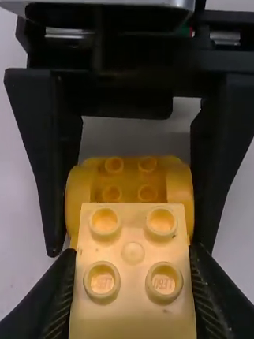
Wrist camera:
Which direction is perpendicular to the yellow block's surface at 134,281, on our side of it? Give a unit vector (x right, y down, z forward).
[-0.01, -0.51, -0.86]
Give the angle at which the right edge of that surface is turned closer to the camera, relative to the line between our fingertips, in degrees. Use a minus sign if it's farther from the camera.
0
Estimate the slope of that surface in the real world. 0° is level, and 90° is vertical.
3 degrees
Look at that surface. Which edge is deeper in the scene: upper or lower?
the upper edge
